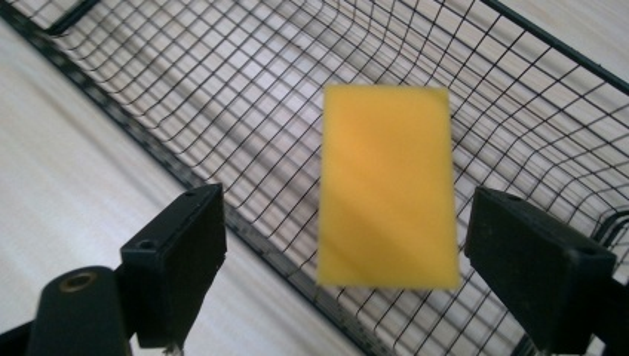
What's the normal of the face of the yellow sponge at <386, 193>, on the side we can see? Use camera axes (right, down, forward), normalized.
(-0.04, -0.23, -0.97)
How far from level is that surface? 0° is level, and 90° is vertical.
1°
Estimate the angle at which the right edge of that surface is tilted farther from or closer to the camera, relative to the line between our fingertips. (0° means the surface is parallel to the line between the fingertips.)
3° closer
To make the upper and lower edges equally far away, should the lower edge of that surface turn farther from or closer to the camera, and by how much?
turn it 11° farther from the camera
